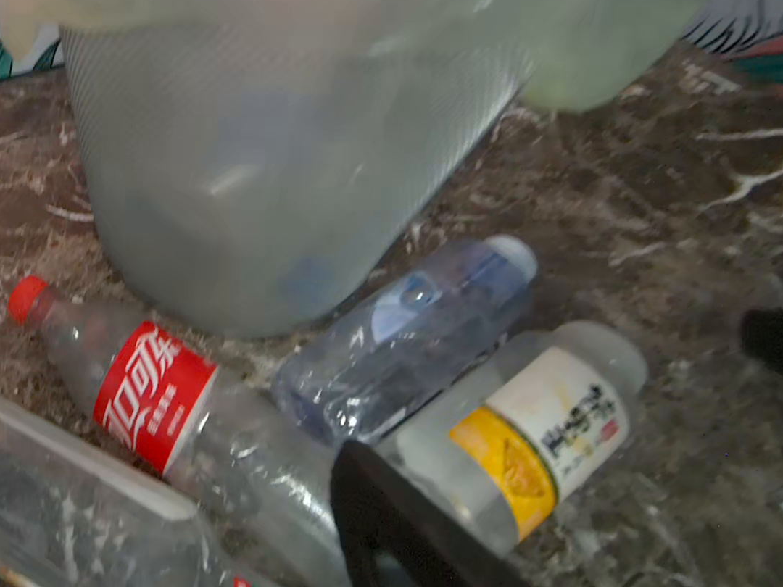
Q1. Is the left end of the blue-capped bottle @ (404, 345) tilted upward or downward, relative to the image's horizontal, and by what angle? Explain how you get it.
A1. Ends: left (295, 429); right (529, 248)
Result: 38° down.

